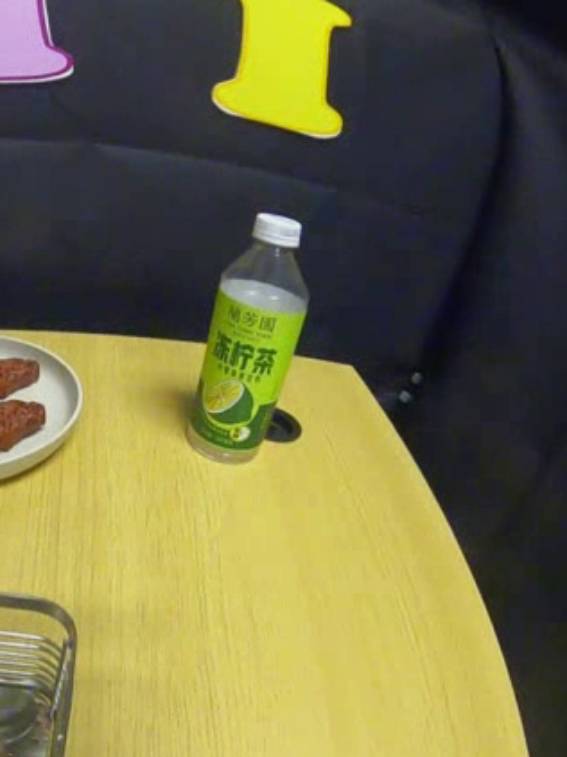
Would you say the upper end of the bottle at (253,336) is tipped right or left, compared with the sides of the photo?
Right

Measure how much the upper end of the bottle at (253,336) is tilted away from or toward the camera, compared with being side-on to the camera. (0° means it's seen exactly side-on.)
Toward the camera by 16 degrees

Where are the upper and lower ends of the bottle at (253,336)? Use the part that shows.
(282,216) and (215,457)

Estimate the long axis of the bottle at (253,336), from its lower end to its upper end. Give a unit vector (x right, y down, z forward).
(0.30, -0.90, -0.32)

